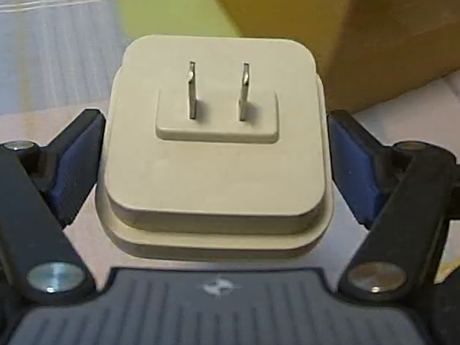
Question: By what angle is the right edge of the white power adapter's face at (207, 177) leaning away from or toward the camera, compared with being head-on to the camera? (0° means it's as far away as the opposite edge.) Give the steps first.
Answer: Normal (right, down, forward): x=0.03, y=-0.44, z=-0.90
Result: 0°

